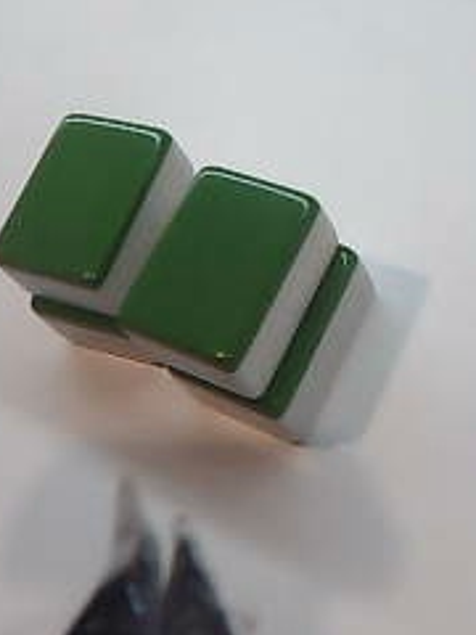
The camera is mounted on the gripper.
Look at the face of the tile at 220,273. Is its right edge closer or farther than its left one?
closer

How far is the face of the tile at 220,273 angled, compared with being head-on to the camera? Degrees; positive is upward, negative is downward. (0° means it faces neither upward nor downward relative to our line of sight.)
27

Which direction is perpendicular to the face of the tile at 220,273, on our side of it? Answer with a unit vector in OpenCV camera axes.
(-0.33, -0.40, -0.86)

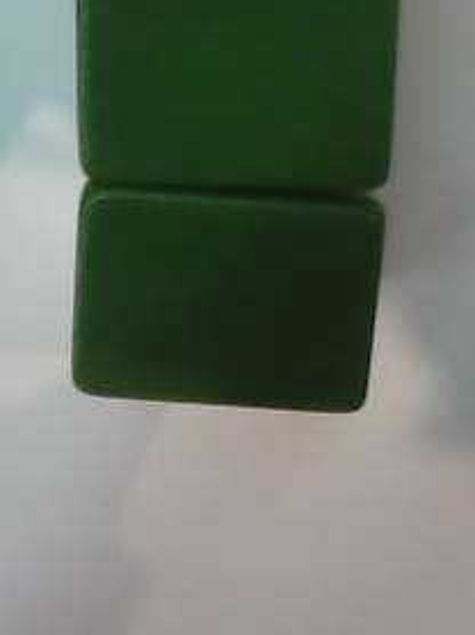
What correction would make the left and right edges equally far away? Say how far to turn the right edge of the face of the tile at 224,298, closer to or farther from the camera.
turn it farther from the camera by 5 deg

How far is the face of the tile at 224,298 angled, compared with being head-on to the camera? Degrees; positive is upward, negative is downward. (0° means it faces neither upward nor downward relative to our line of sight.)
-25

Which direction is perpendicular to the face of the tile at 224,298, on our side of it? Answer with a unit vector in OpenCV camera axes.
(-0.06, 0.44, -0.89)

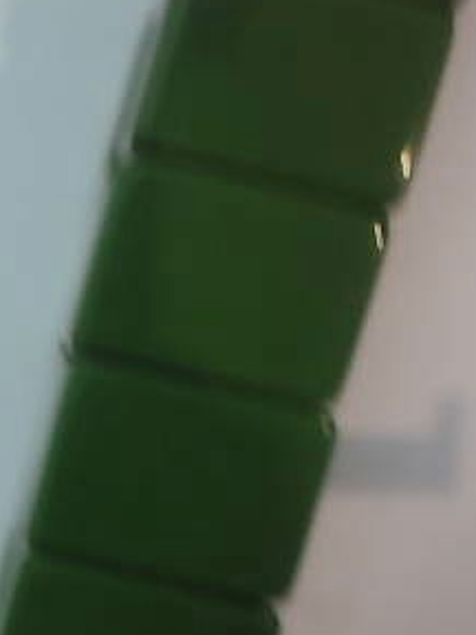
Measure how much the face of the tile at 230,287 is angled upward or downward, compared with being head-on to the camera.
up by 4 deg

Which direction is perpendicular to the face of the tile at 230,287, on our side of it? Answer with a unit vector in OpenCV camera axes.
(0.23, -0.04, -0.97)

